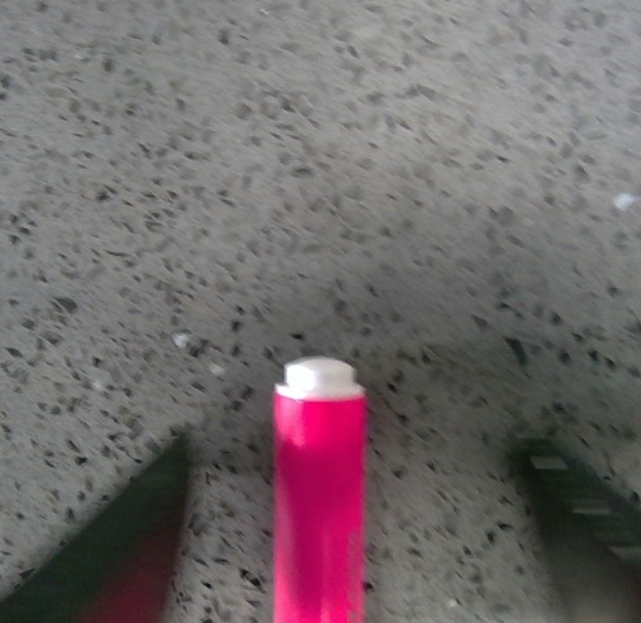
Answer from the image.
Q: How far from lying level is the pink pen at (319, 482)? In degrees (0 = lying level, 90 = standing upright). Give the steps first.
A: Ends: upper (316, 357); lower (322, 622)
Axis, lower to upper (right, down, forward): (-0.02, -1.00, 0.02)
Up: (-0.11, -0.04, -0.99)
Result: 1 degree.
